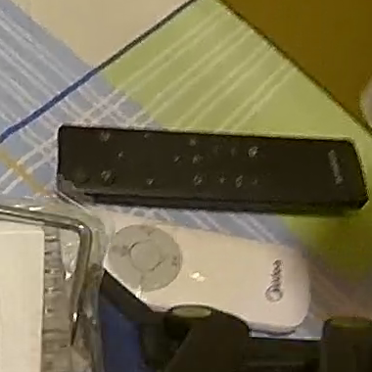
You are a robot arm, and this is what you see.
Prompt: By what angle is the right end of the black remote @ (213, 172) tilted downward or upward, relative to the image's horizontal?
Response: Down by 2 degrees.

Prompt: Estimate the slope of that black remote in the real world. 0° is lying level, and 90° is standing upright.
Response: 4 degrees.

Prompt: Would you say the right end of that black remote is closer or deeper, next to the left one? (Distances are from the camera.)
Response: Deeper.

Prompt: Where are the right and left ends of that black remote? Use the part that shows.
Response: (368, 177) and (56, 165)

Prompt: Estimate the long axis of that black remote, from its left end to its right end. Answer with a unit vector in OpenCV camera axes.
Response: [0.97, 0.04, 0.24]

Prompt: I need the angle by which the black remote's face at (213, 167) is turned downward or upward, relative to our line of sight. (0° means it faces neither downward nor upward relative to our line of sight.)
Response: Up by 34 degrees.

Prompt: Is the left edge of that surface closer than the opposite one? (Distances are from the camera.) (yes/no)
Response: Yes.

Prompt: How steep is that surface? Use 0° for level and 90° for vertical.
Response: 4 degrees.

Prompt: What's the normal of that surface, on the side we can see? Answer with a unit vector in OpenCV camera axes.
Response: [0.22, -0.53, -0.82]

